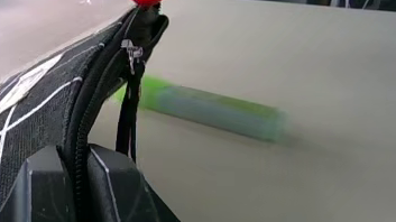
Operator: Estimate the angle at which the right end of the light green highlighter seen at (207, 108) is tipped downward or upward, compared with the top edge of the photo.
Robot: 15° downward
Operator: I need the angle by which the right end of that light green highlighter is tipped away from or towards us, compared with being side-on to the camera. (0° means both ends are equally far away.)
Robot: 12° towards us
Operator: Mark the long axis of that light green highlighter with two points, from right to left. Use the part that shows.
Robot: (282, 128) and (139, 90)
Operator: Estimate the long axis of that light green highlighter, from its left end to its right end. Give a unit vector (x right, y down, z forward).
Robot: (0.93, 0.28, -0.23)
